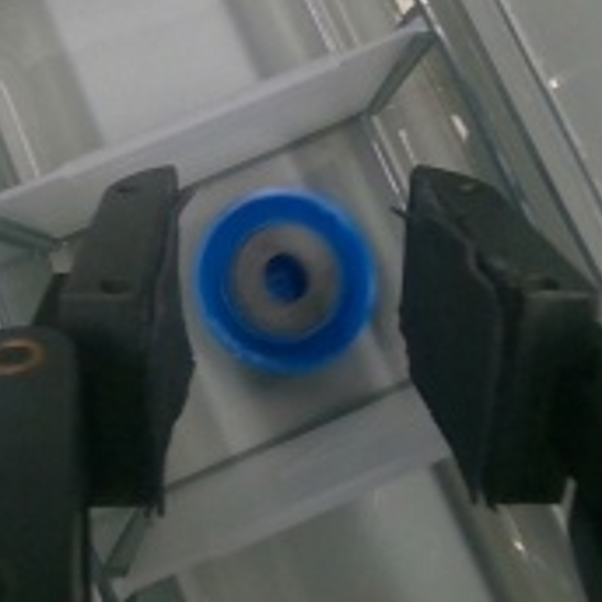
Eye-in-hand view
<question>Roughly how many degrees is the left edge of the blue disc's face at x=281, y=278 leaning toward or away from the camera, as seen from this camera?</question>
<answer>Toward by 7 degrees.</answer>
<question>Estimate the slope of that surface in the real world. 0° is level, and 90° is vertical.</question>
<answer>13 degrees.</answer>
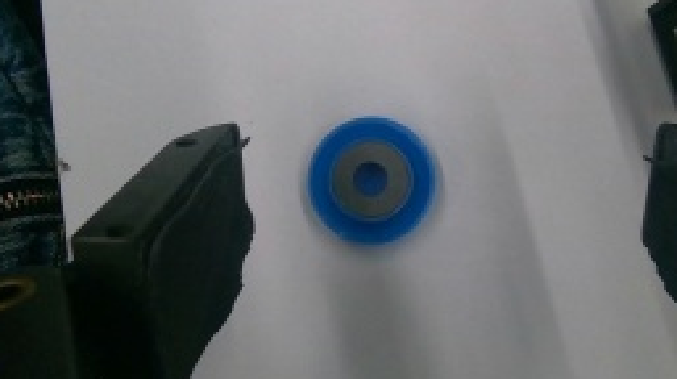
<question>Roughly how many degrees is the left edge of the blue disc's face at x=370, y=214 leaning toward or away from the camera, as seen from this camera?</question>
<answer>Away by 6 degrees.</answer>
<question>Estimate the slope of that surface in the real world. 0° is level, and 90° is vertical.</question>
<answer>2 degrees.</answer>
